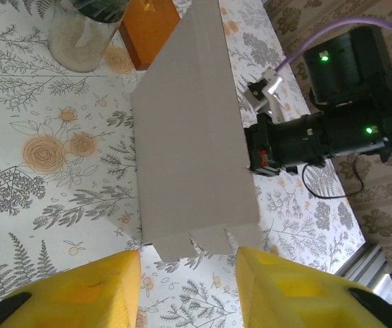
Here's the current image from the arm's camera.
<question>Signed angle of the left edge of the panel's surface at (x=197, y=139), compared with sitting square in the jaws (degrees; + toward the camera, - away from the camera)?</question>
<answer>-57</answer>
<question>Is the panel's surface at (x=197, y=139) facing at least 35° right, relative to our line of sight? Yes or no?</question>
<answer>no</answer>
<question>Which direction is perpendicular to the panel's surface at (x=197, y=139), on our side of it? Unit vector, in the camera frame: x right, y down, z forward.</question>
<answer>x=-0.82, y=-0.01, z=-0.57</answer>
